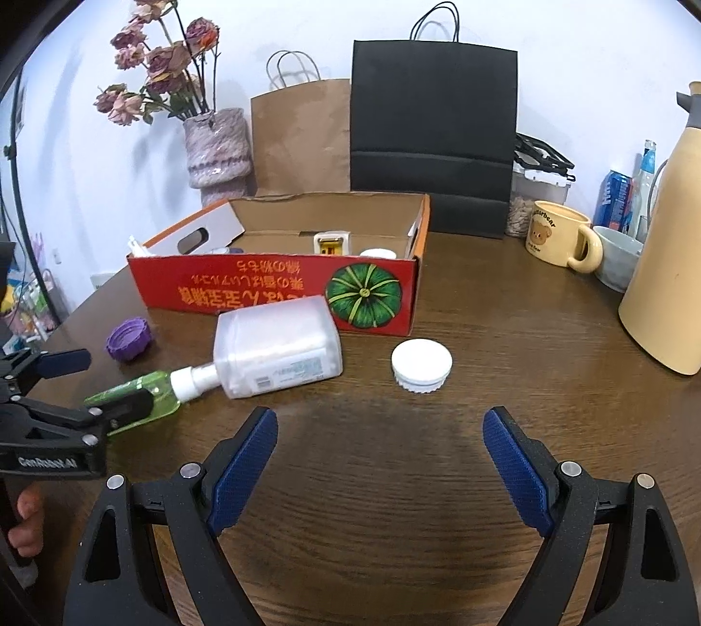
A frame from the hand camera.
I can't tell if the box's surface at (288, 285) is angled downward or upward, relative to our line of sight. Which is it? downward
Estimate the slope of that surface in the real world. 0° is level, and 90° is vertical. 88°
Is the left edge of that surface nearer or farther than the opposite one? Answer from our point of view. farther
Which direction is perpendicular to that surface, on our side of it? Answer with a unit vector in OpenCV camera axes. x=-0.24, y=0.60, z=-0.76
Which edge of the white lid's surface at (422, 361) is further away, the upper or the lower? the upper edge
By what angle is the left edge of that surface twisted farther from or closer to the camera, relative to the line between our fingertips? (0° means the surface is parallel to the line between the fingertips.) farther from the camera by 2°
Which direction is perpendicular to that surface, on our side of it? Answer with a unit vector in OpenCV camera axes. x=-0.09, y=-0.80, z=-0.60
